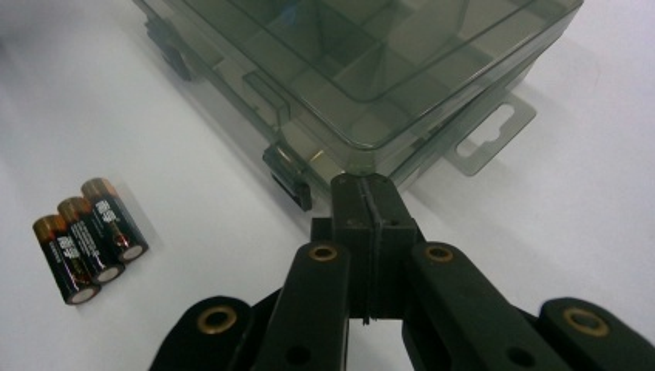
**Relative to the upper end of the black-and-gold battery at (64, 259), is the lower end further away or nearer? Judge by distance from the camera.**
nearer

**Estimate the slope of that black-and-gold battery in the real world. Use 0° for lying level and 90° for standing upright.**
2 degrees

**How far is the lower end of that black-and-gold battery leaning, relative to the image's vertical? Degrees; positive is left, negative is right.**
-25

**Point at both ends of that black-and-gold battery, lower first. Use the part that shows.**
(84, 302) and (44, 216)

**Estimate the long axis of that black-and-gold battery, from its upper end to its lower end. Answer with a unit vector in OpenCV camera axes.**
[0.63, 0.69, -0.35]

